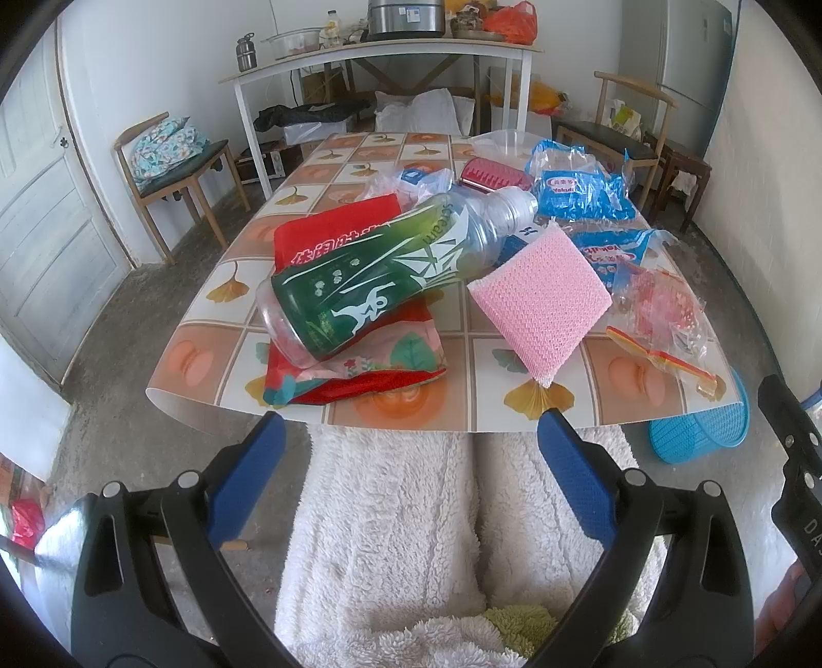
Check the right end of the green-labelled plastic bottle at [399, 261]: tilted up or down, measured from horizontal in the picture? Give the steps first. Ends: right [535, 197]; left [268, 334]
Result: Up
